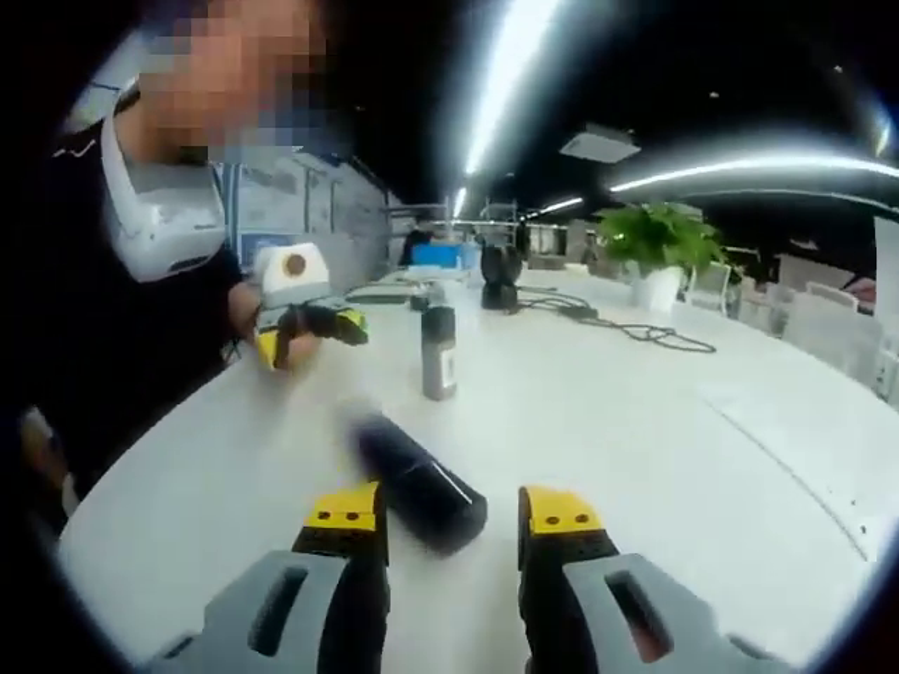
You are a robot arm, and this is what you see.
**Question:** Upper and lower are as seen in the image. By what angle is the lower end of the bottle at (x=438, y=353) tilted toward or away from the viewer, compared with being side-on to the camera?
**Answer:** away from the viewer by 18 deg

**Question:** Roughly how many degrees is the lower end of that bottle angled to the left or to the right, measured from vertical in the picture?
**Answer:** to the right by 2 deg

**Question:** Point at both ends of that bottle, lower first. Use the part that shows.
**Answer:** (x=440, y=400) and (x=436, y=305)

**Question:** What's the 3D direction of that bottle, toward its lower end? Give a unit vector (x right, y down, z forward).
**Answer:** x=0.02, y=0.97, z=0.26

